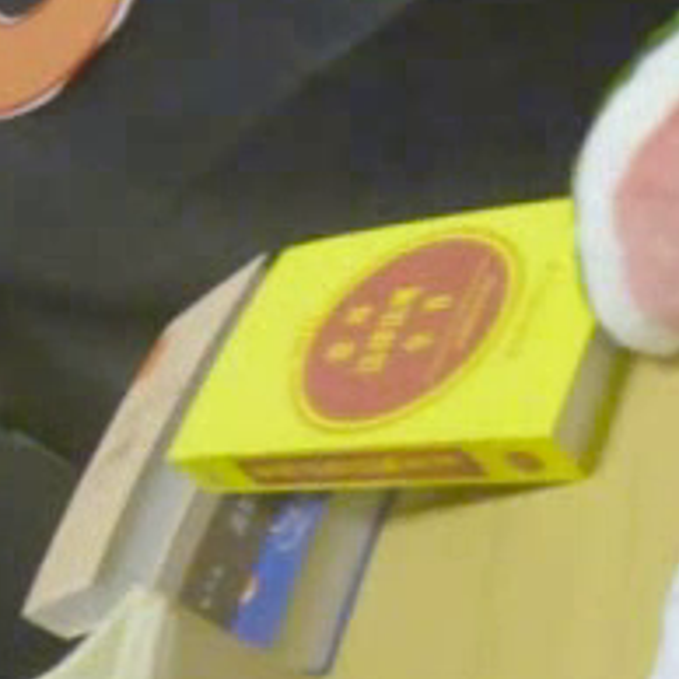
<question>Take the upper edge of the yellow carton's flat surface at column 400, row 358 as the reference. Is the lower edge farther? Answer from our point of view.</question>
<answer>No.</answer>
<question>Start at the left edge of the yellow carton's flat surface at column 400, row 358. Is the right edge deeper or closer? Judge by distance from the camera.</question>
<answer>Closer.</answer>
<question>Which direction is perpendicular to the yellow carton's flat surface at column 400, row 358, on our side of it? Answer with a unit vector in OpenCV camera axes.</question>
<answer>(-0.58, -0.59, -0.56)</answer>
